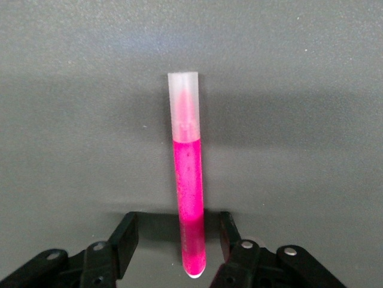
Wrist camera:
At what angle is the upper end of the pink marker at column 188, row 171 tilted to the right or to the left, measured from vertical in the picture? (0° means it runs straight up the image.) left by 3°
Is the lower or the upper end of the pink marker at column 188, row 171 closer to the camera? upper
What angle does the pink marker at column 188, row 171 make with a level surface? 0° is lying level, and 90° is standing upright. 2°
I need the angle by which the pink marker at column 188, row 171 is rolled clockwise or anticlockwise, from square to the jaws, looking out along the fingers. anticlockwise by 1°
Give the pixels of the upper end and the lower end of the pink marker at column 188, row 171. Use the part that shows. column 183, row 72 and column 194, row 278
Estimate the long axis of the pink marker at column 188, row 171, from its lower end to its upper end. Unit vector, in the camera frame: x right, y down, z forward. [-0.05, -0.96, -0.28]
